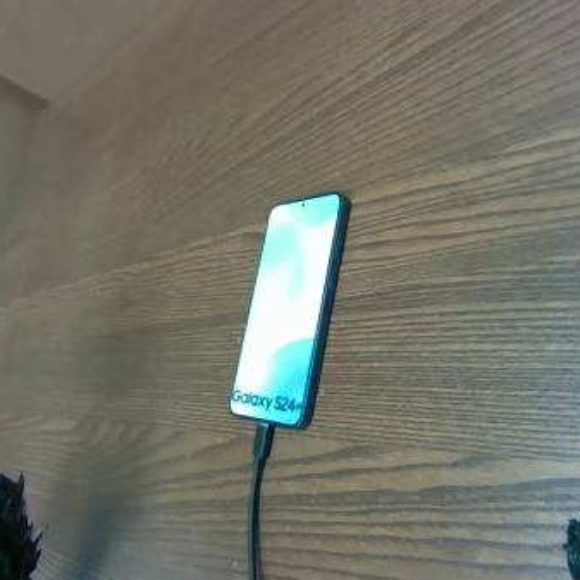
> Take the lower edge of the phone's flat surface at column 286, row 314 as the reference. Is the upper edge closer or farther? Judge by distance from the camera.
Farther.
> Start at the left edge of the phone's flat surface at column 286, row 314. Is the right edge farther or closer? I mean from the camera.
Closer.
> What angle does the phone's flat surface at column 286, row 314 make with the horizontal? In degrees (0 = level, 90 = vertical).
1 degree.
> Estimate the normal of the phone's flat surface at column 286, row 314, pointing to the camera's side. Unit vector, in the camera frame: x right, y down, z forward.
x=-0.71, y=-0.29, z=-0.64
